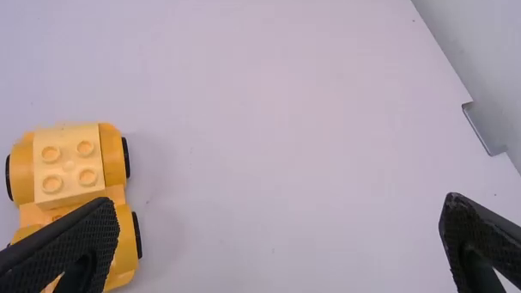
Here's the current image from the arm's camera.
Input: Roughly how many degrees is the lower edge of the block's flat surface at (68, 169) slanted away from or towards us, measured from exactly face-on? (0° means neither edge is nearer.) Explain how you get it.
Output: Normal (right, down, forward): x=0.34, y=-0.32, z=-0.88
Result: towards by 16°
